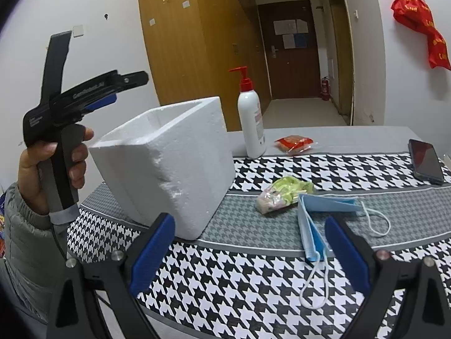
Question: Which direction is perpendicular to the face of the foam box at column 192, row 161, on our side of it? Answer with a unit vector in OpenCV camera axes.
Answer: x=0.88, y=0.05, z=-0.47

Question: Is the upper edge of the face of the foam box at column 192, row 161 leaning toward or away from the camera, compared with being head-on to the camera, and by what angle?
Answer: 3° toward

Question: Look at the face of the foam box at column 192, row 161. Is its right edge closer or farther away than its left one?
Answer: farther away

